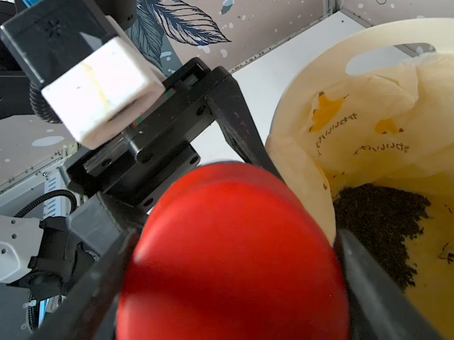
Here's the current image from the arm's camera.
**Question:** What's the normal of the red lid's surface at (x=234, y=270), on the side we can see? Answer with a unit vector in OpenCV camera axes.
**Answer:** (-0.02, 0.05, -1.00)

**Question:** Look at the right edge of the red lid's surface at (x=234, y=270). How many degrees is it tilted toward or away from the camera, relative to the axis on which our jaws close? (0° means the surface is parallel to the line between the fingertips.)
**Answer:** 0 degrees

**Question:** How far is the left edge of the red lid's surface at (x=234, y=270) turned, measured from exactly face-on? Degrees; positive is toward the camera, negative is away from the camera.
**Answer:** 0

